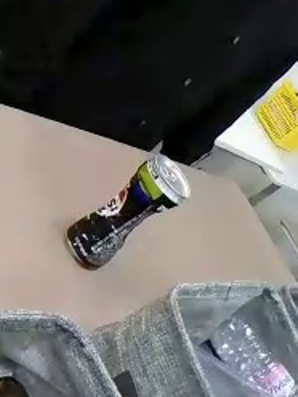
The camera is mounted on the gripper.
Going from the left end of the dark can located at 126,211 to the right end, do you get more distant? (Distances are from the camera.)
no
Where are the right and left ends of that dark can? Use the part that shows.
179,166 and 75,258
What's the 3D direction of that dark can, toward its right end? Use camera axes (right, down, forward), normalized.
[0.72, -0.61, -0.32]
